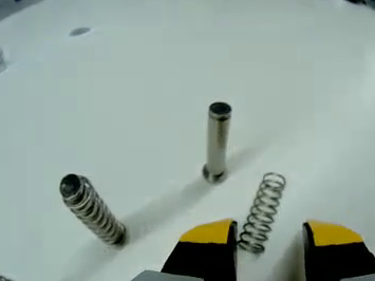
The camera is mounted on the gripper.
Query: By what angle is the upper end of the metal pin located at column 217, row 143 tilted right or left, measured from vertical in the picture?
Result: 4 degrees right
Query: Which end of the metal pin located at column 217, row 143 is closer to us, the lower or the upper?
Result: upper
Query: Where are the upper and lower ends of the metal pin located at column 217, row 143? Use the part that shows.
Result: column 220, row 102 and column 215, row 183
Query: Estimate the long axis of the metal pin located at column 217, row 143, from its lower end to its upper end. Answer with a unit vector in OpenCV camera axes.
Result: [-0.05, -0.64, -0.77]
